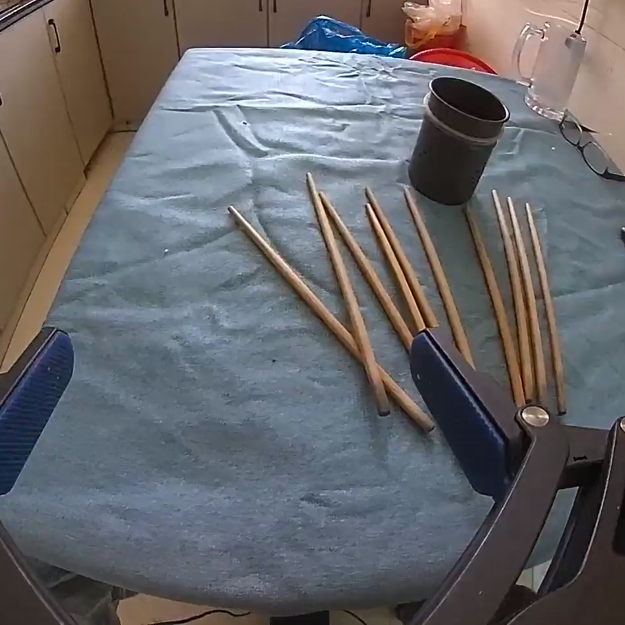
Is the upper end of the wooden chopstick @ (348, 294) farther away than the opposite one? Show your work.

Ends: upper (305, 173); lower (385, 415)
Axis, lower to upper (right, down, forward): [-0.21, -0.82, 0.53]
Result: yes

